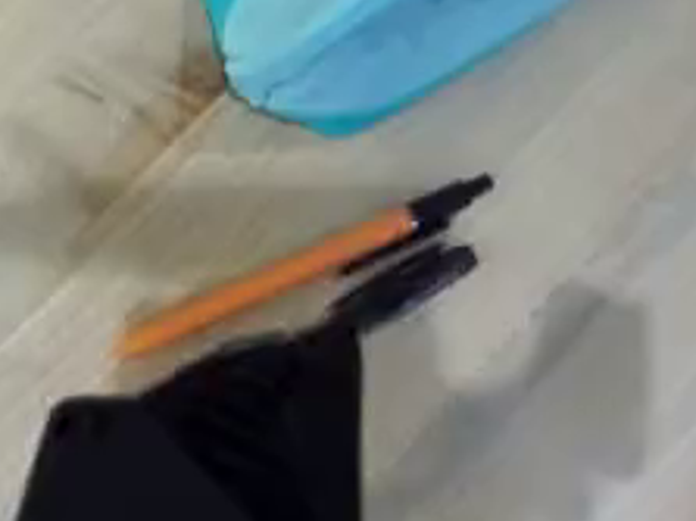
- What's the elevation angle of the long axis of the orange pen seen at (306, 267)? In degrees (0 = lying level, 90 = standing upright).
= 2 degrees
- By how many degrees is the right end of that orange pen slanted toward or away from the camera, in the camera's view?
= 4 degrees away from the camera
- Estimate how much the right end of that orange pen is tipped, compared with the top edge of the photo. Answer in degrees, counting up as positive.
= 23
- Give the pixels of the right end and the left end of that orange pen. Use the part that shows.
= (495, 187) and (114, 348)
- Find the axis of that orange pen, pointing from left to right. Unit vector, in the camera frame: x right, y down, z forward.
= [0.92, -0.39, 0.10]
